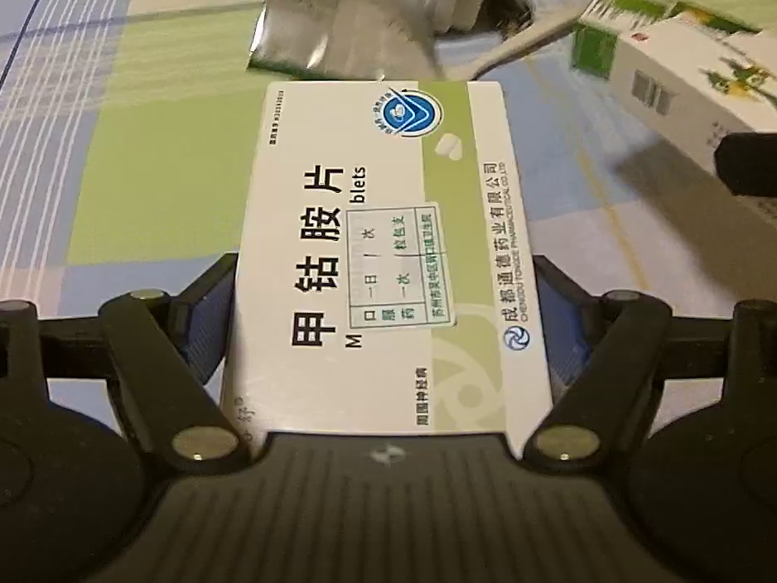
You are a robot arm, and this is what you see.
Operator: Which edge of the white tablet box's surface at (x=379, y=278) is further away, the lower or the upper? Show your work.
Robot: Normal (right, down, forward): (0.00, -0.44, -0.90)
Result: upper
